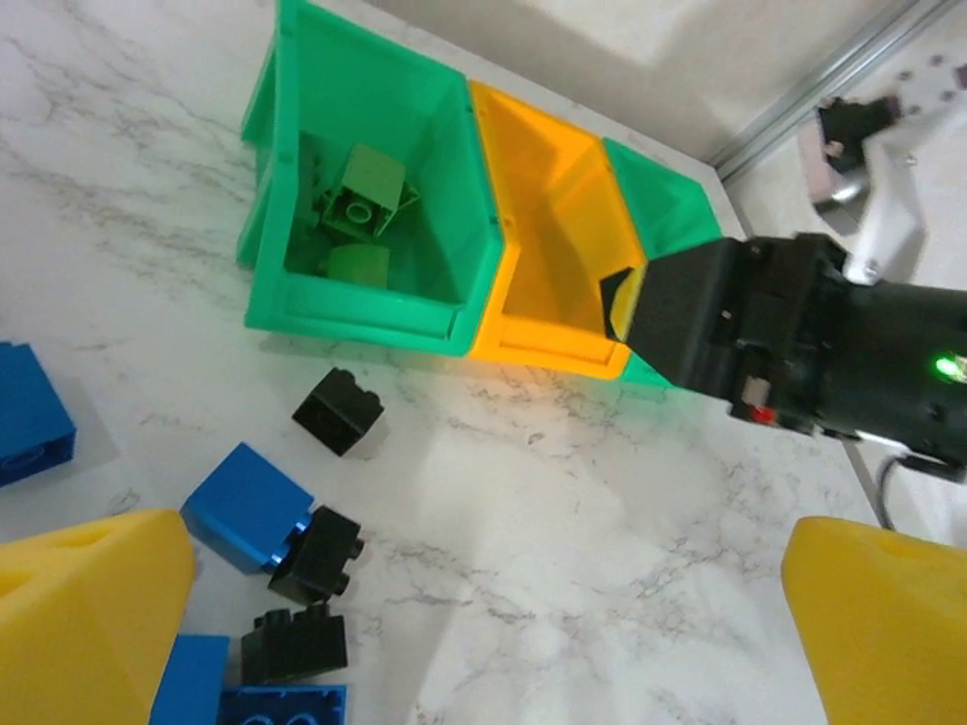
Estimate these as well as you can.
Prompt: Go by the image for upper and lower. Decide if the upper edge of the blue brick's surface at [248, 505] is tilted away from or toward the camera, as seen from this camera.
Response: away

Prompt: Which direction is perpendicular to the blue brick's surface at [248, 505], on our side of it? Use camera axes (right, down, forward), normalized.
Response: (0.54, -0.45, -0.71)

